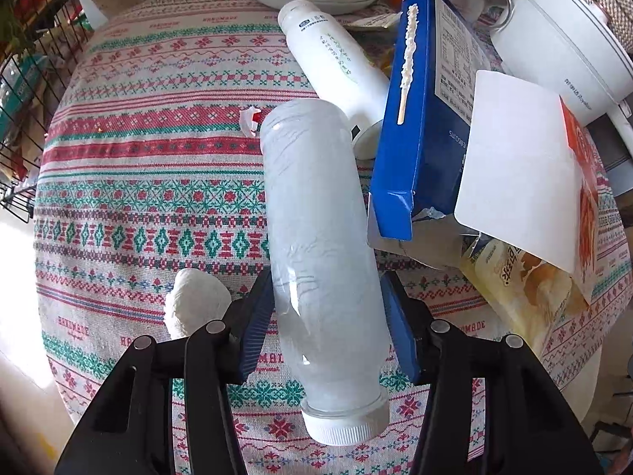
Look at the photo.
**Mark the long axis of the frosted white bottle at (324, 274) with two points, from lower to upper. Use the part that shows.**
(350, 444) and (303, 99)

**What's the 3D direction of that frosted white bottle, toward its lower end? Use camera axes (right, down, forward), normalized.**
x=0.12, y=0.97, z=-0.22

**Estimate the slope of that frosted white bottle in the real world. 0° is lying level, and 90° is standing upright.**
1 deg

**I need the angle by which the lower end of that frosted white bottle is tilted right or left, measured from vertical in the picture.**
8 deg right

